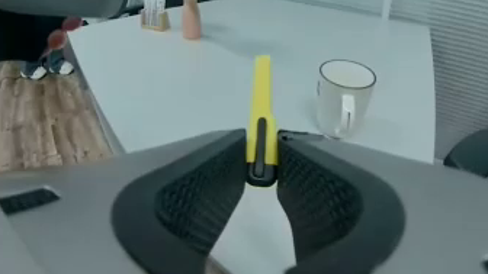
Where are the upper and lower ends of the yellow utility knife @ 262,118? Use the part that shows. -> 263,55 and 260,186
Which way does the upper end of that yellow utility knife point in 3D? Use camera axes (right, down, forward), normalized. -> x=0.08, y=-0.78, z=0.63
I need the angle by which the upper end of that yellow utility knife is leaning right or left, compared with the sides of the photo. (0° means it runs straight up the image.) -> 1 deg right
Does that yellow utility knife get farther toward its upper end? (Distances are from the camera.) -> yes
